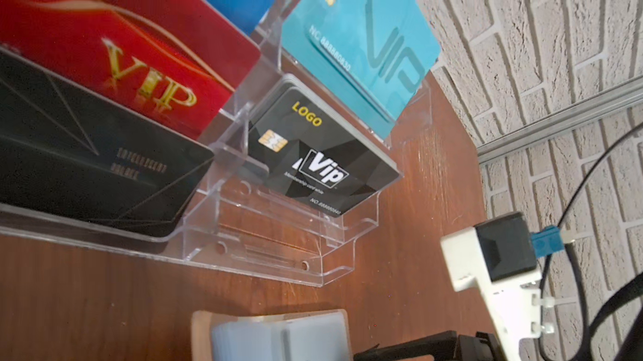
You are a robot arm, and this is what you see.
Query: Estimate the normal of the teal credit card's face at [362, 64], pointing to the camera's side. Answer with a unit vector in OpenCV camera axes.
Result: (0.49, 0.47, -0.74)
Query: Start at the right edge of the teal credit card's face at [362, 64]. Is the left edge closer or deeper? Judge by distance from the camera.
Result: Closer
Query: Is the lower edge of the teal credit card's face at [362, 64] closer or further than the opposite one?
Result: Further
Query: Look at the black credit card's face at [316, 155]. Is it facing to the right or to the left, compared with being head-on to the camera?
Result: Right
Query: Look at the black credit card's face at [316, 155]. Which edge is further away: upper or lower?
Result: Lower
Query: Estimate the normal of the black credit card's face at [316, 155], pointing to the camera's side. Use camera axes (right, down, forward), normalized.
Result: (0.17, 0.79, -0.59)
